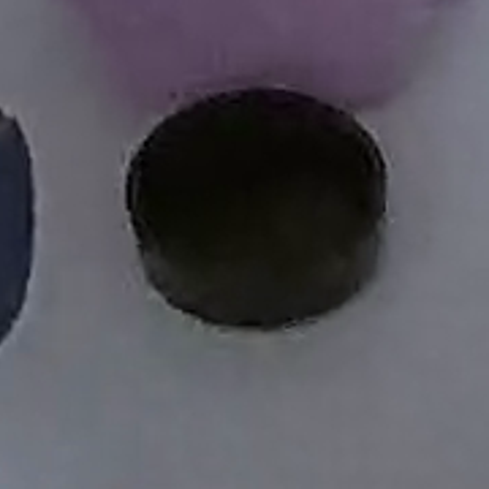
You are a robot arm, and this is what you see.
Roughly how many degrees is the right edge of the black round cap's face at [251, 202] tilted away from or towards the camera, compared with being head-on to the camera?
away from the camera by 1°
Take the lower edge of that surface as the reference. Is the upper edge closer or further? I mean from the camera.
further
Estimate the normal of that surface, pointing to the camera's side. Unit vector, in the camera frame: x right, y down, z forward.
x=0.01, y=-0.55, z=-0.83
